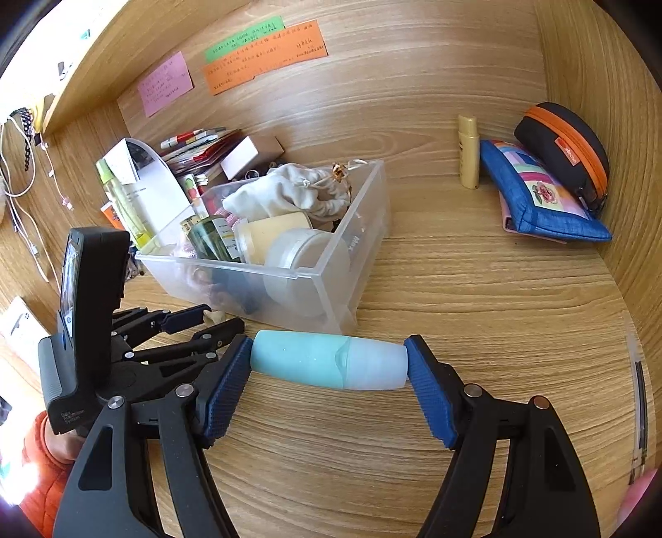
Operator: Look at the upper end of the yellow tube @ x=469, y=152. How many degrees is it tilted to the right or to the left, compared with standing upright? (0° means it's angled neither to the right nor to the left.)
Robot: 0°.
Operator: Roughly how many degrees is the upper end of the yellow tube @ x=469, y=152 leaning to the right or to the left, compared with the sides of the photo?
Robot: To the left by 1°.
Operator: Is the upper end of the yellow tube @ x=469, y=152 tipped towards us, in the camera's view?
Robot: Yep.
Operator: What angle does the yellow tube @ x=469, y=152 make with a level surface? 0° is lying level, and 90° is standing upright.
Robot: 88°.
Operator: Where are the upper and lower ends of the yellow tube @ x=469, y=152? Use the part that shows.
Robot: x=467, y=115 and x=469, y=189
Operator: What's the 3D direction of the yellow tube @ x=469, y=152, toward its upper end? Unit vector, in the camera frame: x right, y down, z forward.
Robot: x=-0.25, y=-0.71, z=-0.66
